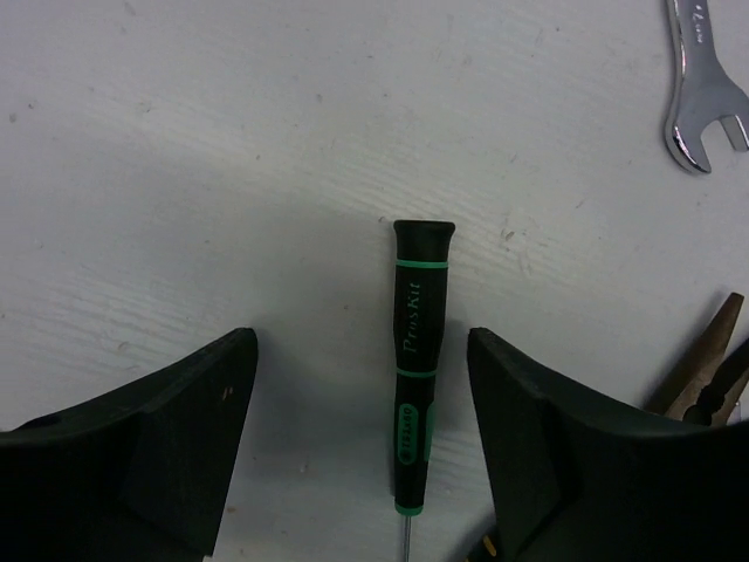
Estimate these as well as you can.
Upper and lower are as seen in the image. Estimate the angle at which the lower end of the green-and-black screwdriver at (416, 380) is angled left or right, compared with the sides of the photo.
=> 3° left.
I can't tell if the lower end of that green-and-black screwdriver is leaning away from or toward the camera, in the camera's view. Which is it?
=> Away from the camera.
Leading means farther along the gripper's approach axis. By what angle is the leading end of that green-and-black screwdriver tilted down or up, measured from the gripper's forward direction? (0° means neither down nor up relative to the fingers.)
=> 51° up.
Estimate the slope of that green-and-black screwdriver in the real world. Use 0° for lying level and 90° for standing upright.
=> 6°.
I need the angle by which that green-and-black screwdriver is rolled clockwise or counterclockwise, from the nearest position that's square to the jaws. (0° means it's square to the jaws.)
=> 3° clockwise.
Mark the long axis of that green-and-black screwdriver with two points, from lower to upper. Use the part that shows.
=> (405, 561) and (425, 221)
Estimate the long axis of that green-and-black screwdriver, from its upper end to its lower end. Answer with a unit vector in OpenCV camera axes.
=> [-0.04, 0.98, 0.19]
